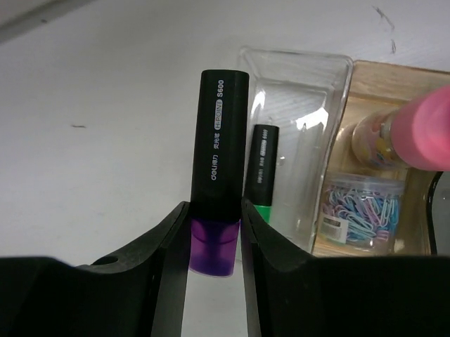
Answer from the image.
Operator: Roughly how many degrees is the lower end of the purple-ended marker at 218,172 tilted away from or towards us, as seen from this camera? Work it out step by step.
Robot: Ends: lower 209,276; upper 226,69
Axis, upper to lower (right, down, forward): (-0.08, 1.00, 0.03)
Result: 3 deg away from us
